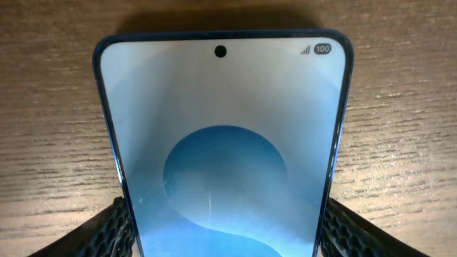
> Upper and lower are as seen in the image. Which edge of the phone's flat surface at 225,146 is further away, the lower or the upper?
lower
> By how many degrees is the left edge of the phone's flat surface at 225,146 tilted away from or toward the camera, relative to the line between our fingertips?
1° away
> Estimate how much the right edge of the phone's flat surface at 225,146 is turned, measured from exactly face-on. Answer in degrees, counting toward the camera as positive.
2
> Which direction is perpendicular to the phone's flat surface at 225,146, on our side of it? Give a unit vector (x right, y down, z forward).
[-0.02, 0.39, -0.92]
